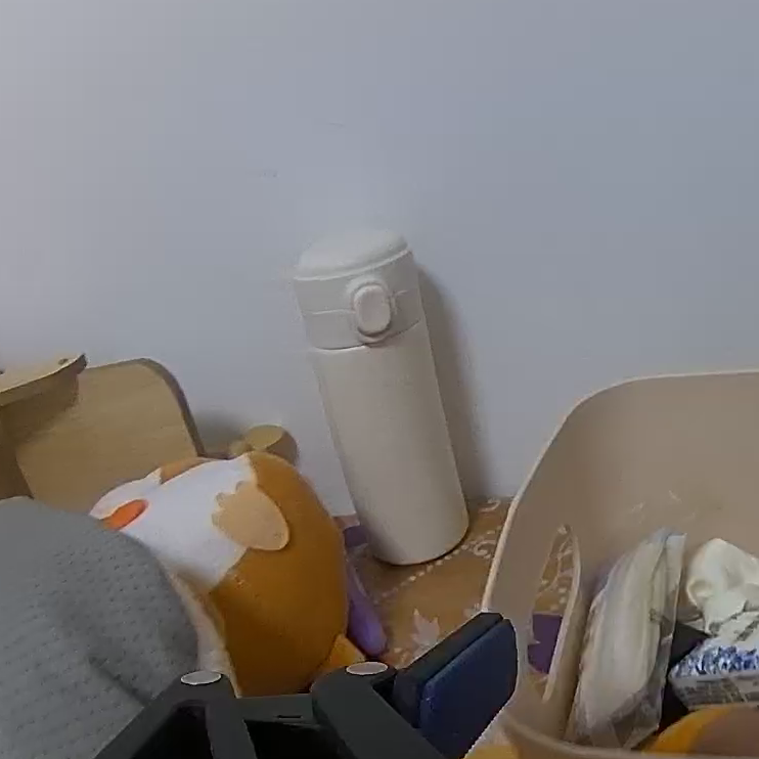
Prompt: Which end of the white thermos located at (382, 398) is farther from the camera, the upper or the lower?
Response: lower

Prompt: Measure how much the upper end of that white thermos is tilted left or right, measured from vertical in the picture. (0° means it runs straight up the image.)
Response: 14 deg left

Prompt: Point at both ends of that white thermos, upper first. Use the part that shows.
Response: (345, 233) and (429, 562)

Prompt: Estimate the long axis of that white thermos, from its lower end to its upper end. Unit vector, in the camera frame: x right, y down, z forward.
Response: [-0.23, -0.89, -0.40]

